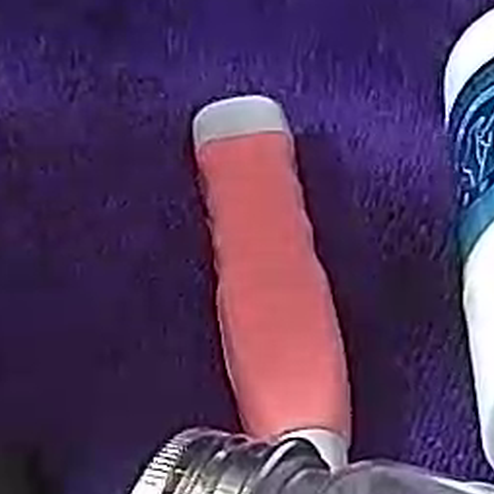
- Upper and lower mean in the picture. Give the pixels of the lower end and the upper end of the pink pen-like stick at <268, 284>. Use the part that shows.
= <304, 470> and <233, 98>
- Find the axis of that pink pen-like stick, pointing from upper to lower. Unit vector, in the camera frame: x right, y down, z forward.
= x=0.12, y=0.65, z=-0.75
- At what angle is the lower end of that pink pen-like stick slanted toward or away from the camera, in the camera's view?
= 48° toward the camera
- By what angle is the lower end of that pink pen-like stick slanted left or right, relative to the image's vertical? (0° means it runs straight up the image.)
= 11° right
